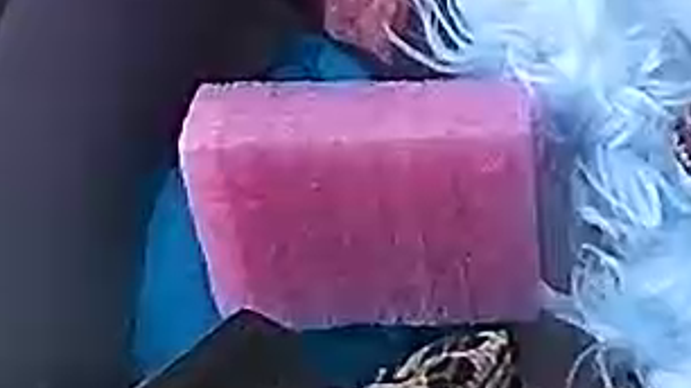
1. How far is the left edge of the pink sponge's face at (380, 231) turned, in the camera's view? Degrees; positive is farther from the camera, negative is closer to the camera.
7
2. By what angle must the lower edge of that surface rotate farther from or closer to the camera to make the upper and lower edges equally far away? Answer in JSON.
{"turn": "closer", "degrees": 19}
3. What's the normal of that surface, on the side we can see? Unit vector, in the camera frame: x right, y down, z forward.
(-0.14, 0.29, -0.94)
